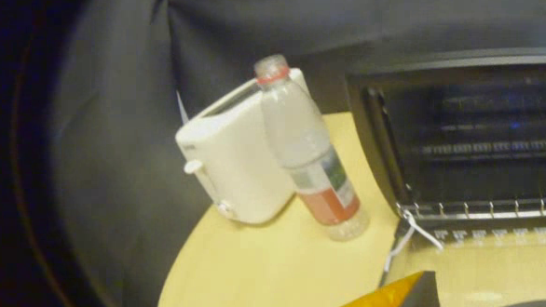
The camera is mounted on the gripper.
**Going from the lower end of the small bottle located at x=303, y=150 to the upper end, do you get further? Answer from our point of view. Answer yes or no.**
no

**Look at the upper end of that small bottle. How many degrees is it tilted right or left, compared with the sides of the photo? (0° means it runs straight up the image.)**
left by 25°

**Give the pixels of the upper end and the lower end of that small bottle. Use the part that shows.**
x=269, y=57 and x=354, y=237

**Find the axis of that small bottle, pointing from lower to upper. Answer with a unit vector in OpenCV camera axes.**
(-0.42, -0.87, -0.27)

